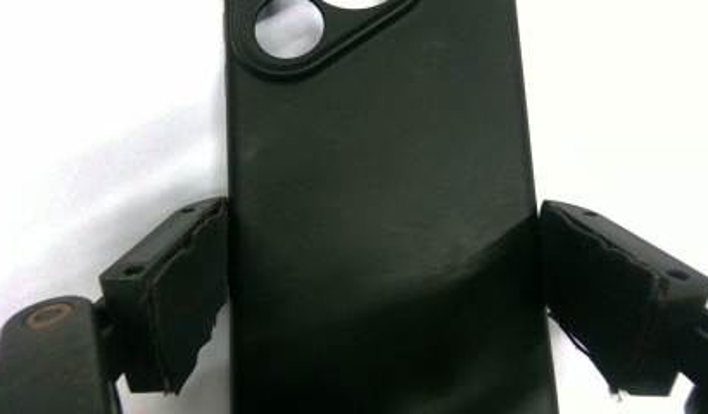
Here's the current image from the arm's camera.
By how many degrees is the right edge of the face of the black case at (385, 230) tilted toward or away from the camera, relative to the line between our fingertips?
toward by 2°

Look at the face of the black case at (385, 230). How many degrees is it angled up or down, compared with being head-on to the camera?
up by 2°

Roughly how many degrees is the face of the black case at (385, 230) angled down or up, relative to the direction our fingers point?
up by 23°

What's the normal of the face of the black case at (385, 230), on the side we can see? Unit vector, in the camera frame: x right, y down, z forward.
x=-0.02, y=-0.10, z=-0.99

